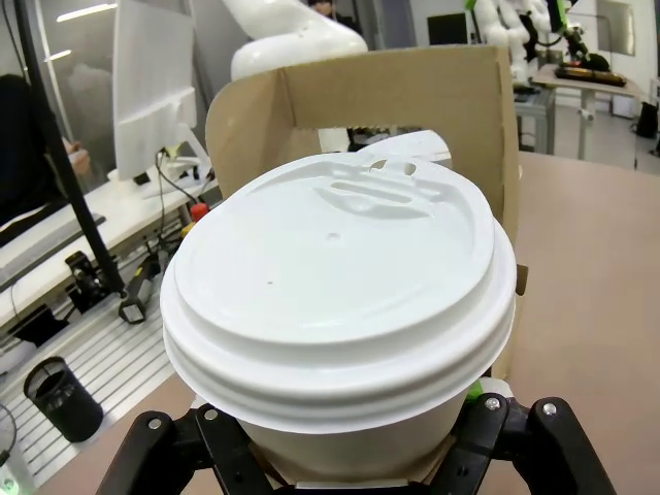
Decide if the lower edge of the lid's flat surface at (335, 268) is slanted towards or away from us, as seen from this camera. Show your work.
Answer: Normal (right, down, forward): x=-0.12, y=-0.80, z=-0.59
Result: towards
